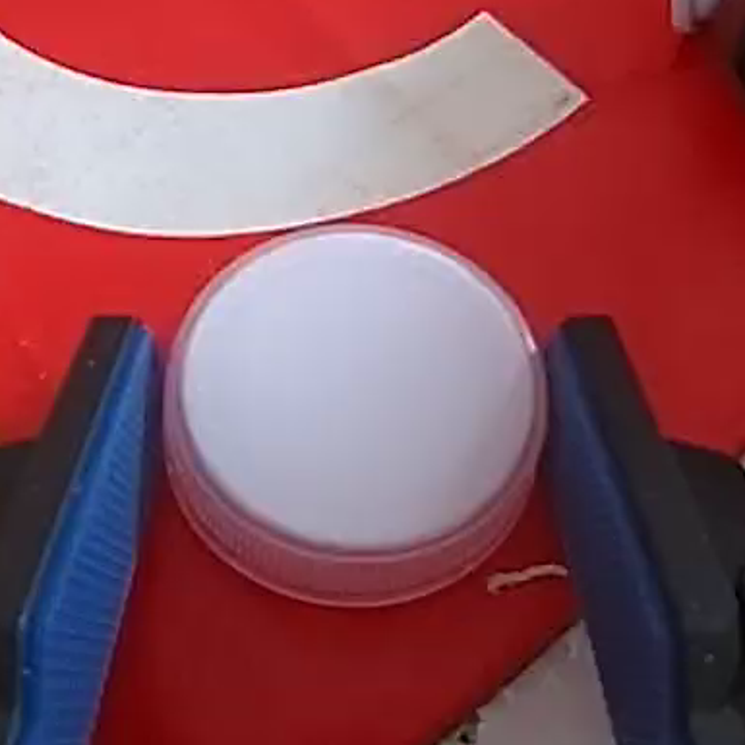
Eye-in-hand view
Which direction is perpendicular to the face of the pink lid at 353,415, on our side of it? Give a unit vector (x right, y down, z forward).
(0.06, -0.39, -0.92)

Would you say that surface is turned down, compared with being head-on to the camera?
Nope

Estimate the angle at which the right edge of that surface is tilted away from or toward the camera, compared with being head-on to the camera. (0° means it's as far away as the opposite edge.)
Away by 3°

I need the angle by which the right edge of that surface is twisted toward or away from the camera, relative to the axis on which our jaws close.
Away by 2°

